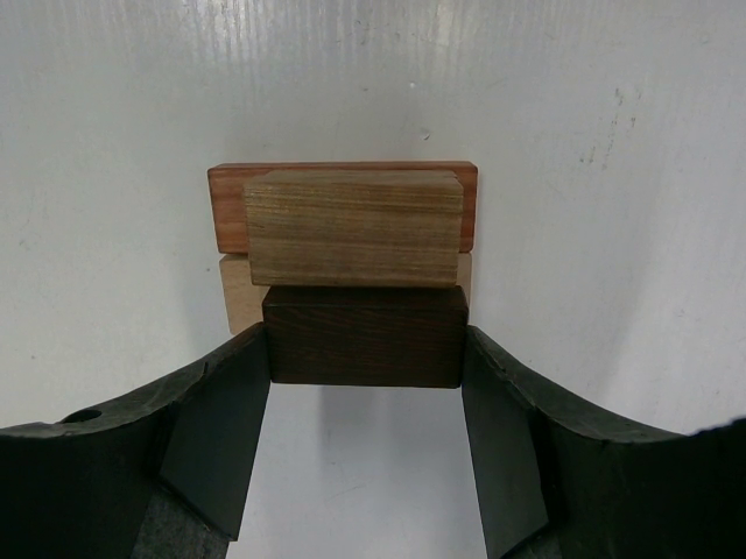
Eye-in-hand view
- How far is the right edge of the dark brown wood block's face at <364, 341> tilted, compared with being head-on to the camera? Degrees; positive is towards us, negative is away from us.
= 6
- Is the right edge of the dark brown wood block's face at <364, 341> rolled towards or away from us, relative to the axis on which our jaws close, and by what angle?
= 3 degrees towards.
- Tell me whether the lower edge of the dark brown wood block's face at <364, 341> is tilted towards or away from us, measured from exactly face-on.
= Away.
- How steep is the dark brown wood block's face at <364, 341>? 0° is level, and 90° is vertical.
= 3 degrees.
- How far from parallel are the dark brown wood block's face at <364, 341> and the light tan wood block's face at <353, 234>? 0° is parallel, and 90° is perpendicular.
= 4 degrees.
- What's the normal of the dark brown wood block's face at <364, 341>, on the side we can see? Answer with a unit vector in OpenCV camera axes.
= [-0.08, 0.38, -0.92]
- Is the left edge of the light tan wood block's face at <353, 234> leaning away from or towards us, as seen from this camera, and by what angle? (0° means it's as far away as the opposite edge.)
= 4 degrees away.
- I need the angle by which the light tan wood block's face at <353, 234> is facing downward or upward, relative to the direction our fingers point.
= 30 degrees up.
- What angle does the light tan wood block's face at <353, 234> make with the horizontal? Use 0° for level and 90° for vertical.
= 1 degree.
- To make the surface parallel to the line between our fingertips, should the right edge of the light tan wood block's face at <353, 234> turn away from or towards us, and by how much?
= Turn it 1 degree towards us.
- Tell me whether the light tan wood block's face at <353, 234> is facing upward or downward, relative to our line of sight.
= Down.
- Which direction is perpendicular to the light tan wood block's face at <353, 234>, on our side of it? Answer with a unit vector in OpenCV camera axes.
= [-0.02, 0.35, -0.94]
